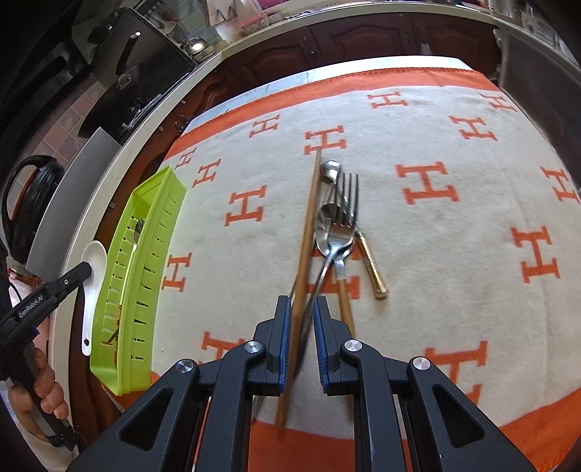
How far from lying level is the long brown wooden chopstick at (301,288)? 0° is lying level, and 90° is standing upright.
1 deg.
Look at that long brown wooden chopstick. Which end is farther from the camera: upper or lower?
Upper.
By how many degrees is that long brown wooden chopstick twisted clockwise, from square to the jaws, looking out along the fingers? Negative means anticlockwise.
9
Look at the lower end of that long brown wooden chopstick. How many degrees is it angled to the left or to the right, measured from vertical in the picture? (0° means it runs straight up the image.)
8 deg left.
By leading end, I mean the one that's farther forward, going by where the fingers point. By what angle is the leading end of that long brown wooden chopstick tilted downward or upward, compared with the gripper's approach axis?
53 deg up.
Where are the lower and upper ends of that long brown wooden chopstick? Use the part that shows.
(282,426) and (319,148)
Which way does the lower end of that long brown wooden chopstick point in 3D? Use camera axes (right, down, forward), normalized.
(-0.15, 0.89, -0.43)
